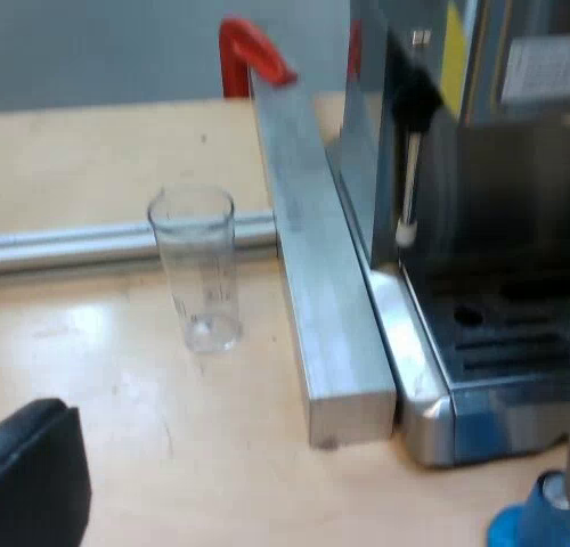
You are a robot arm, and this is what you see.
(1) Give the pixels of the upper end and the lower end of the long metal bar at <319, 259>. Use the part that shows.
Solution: <272, 70> and <365, 442>
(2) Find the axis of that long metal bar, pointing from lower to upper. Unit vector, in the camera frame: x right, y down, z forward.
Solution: x=-0.12, y=-0.65, z=0.75
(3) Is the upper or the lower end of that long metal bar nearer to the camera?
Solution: lower
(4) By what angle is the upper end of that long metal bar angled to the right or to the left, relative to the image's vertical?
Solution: left by 14°
